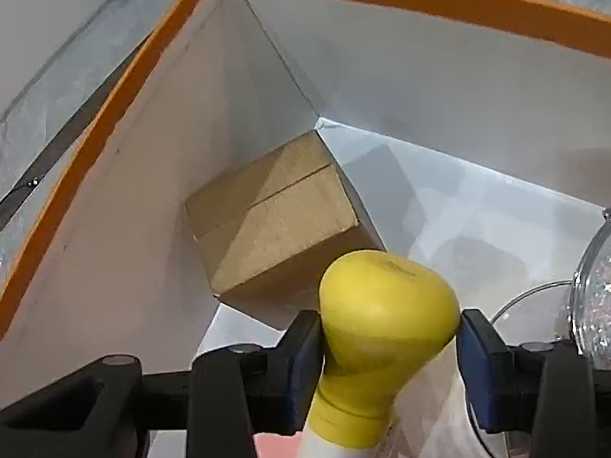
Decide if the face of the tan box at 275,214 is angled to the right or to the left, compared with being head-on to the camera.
Left.
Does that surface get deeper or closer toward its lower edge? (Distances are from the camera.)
Closer.
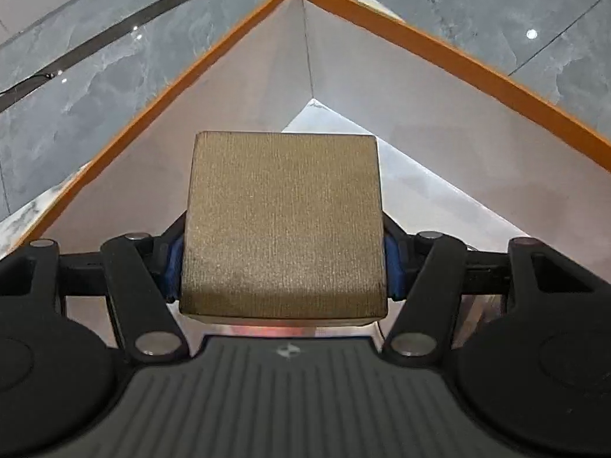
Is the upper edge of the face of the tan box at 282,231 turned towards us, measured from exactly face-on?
No.
